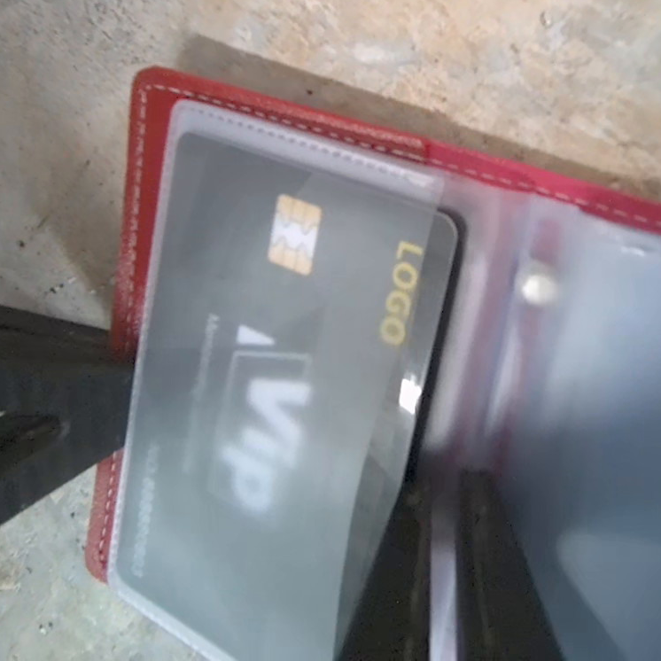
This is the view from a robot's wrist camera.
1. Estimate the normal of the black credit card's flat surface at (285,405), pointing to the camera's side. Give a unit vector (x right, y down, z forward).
[-0.51, 0.24, -0.82]
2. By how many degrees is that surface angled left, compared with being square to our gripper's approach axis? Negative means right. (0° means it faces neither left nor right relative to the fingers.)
23
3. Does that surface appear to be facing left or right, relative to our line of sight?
Left
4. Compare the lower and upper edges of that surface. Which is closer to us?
The upper edge
